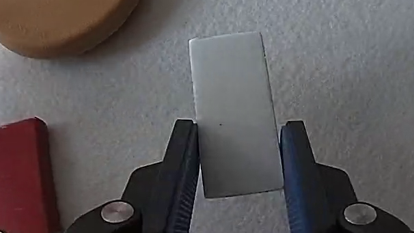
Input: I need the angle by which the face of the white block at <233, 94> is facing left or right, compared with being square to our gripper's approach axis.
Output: 5 deg left
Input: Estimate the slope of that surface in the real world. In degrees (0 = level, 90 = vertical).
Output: 5 deg
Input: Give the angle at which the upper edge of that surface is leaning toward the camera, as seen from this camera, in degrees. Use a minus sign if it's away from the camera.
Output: -15
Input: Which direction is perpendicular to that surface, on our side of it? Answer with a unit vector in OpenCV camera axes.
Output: (-0.14, -0.20, -0.97)
